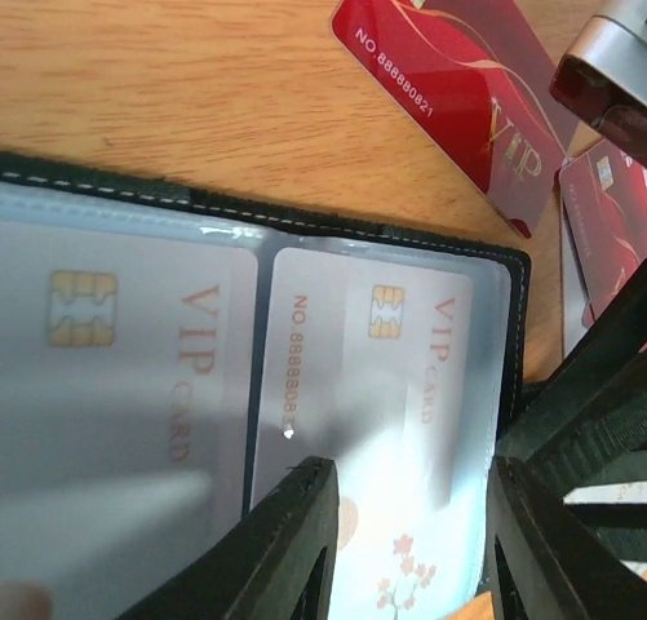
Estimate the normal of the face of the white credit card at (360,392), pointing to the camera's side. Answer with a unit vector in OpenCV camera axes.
[0.51, 0.08, -0.86]
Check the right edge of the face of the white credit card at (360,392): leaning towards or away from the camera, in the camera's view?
Away.
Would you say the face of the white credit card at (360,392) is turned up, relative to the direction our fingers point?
Yes.
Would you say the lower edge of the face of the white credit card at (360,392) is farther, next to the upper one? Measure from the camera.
Yes.
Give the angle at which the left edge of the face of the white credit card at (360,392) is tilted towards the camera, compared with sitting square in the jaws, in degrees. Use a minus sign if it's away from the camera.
41
